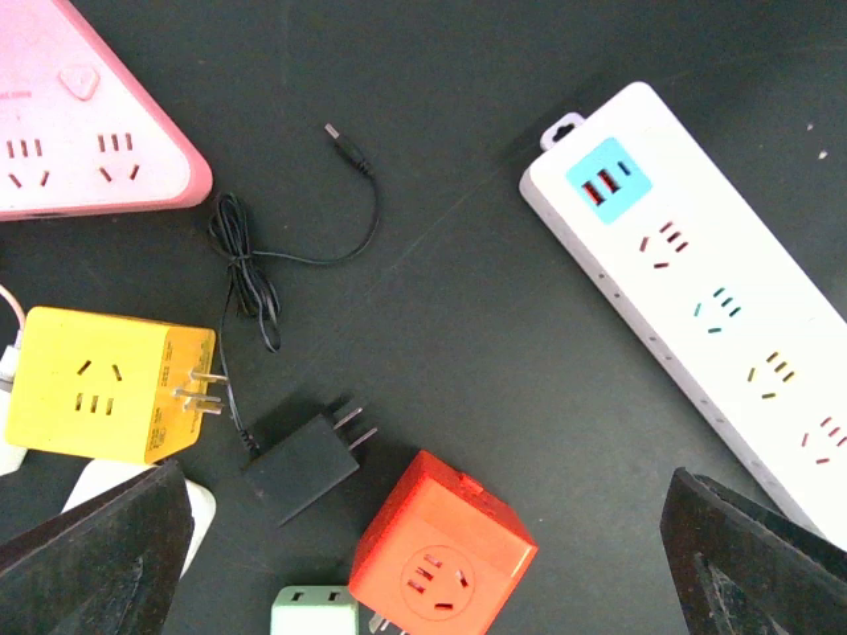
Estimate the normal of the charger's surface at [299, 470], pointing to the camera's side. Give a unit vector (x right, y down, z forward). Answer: (0.05, -0.06, -1.00)
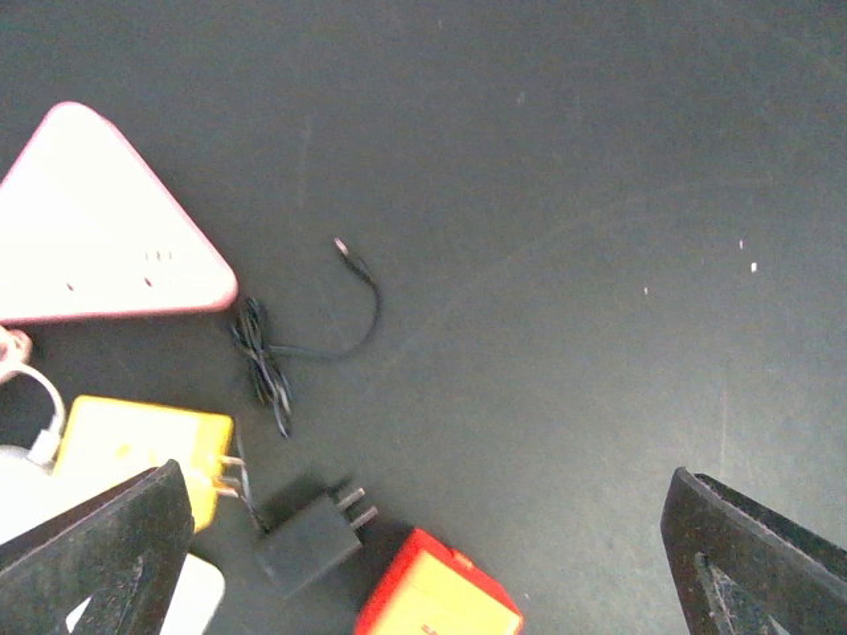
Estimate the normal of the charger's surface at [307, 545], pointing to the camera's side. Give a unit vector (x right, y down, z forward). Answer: (0.08, -0.22, -0.97)
